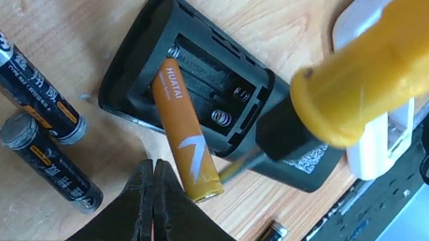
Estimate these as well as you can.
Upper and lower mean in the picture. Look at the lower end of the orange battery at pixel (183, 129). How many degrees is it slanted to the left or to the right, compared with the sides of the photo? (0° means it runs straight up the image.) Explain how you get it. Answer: Ends: lower (207, 199); upper (160, 60)
Result: to the right by 19°
